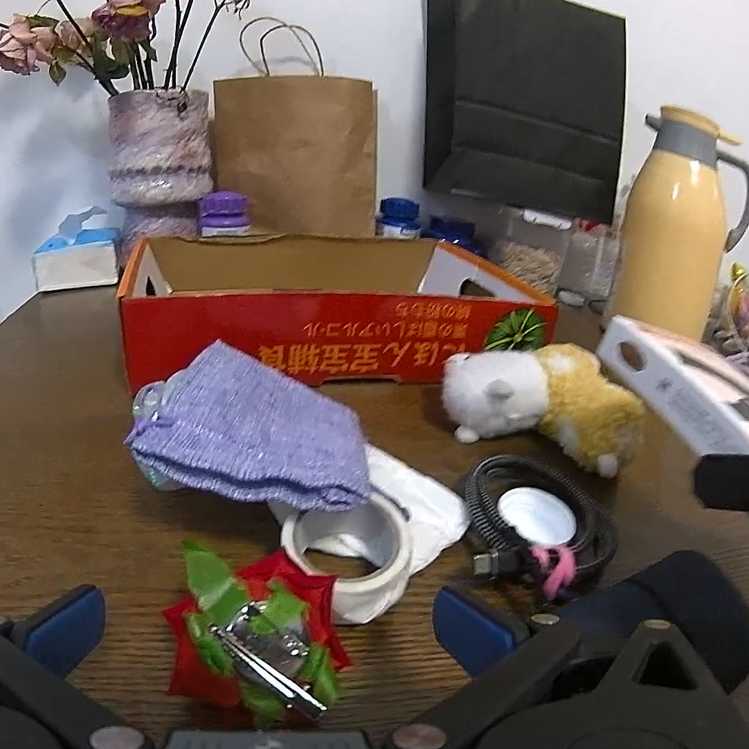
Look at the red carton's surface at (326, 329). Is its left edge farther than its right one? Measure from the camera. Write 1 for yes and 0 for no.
0

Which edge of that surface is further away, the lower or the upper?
Lower.

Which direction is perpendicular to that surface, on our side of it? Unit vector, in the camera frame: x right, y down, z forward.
[0.32, 0.46, -0.83]

